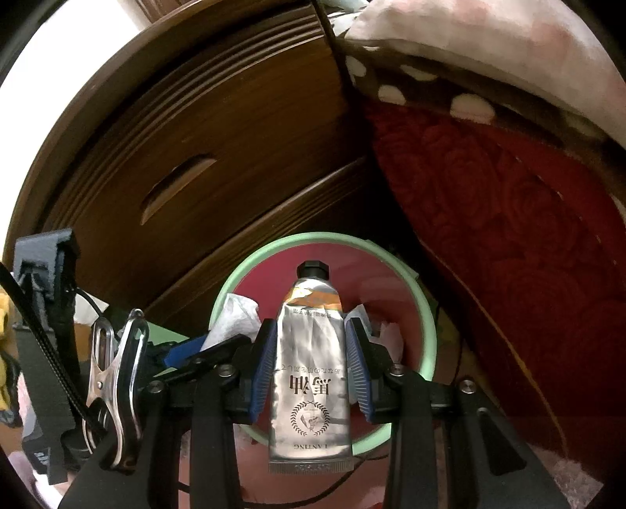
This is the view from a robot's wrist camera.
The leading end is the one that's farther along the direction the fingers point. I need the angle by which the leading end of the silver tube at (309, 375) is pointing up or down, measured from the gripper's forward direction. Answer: 38 degrees up.
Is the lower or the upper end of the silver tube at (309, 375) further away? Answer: Upper.
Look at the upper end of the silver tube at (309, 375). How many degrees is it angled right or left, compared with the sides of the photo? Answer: 1 degree right.
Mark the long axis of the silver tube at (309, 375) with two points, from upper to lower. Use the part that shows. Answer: (312, 277) and (307, 471)
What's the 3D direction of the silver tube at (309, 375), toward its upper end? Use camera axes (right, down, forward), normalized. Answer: (0.02, -0.77, 0.64)
